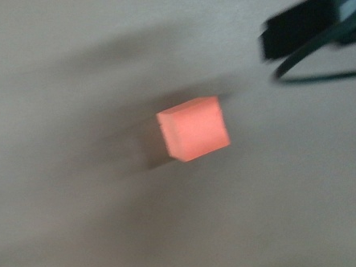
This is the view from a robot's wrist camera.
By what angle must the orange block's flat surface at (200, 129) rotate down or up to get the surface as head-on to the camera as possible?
turn it up by 2°
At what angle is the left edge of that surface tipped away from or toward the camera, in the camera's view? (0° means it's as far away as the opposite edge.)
toward by 21°
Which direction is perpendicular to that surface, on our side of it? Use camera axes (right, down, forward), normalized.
(0.30, 0.04, -0.95)
